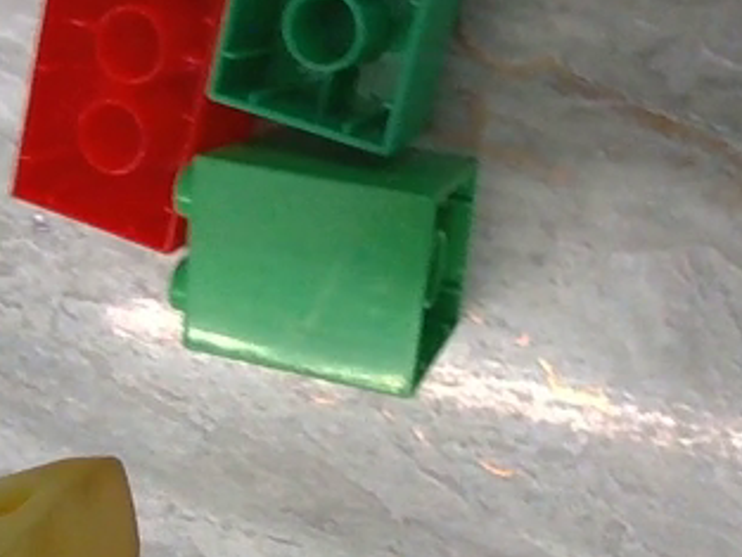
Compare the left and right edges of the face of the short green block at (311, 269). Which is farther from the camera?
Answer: left
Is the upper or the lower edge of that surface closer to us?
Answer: upper
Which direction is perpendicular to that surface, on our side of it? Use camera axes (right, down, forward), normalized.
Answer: [-0.30, 0.25, -0.92]
